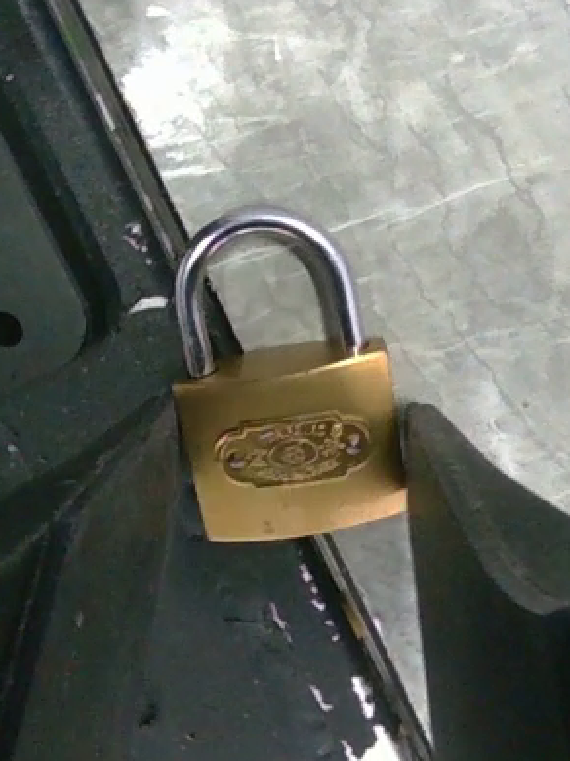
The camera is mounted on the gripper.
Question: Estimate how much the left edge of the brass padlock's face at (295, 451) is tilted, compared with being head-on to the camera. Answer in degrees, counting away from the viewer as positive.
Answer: 2

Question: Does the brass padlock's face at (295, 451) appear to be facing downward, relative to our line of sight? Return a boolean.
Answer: True

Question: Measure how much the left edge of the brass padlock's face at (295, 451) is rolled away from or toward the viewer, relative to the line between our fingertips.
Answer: 0°.

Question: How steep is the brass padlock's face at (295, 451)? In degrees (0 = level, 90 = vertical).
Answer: 5°.

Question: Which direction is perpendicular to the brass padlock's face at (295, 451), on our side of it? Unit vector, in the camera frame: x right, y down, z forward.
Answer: x=-0.05, y=0.32, z=-0.95

